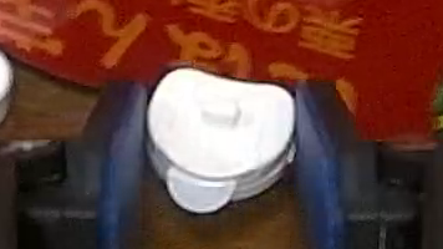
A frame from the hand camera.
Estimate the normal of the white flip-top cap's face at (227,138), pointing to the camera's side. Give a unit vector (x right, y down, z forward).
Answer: [0.04, -0.58, -0.82]
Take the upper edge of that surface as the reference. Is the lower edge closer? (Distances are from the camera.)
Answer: Yes
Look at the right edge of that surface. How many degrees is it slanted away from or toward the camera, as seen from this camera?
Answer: Away by 3°
